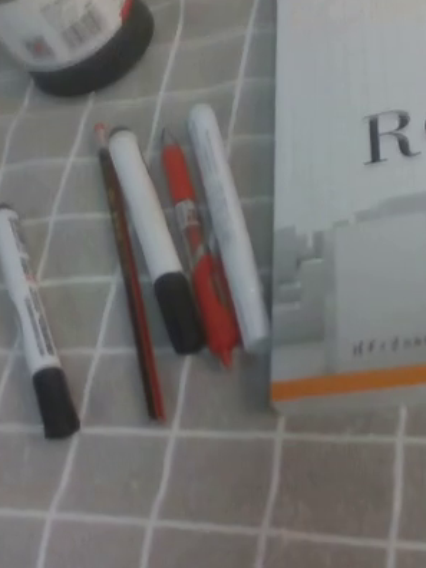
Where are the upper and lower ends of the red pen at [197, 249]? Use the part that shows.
[164, 131] and [231, 365]

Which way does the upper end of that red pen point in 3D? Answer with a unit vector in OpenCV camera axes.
[-0.23, -0.78, 0.58]

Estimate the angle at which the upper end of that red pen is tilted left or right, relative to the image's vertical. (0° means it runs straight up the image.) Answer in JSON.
{"direction": "left", "degrees": 16}

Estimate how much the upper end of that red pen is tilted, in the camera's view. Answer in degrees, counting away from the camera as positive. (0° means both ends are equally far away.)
39

